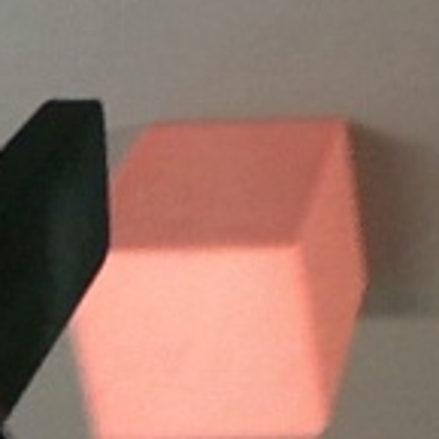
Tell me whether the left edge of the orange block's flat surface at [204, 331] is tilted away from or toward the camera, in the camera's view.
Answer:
Away from the camera.
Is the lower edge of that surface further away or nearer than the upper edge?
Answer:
Further away.
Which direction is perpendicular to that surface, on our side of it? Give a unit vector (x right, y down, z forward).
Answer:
(-0.25, 0.58, -0.77)
